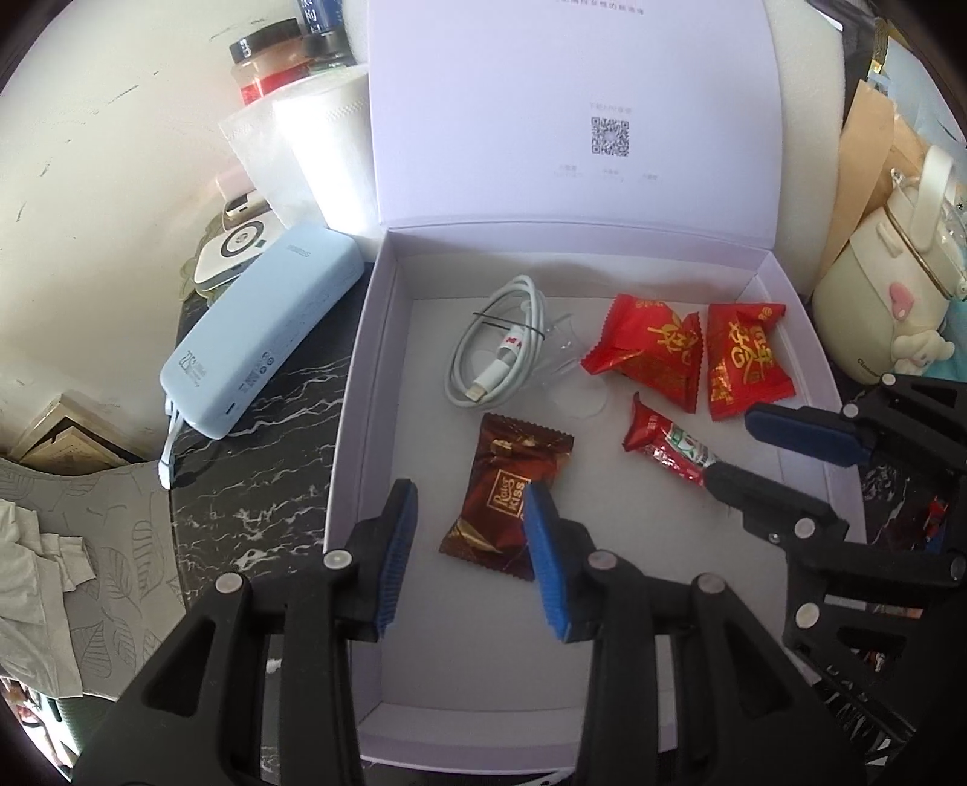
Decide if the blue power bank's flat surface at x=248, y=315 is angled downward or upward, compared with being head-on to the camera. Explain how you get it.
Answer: Normal (right, down, forward): [0.01, -0.41, -0.91]
Result: Up
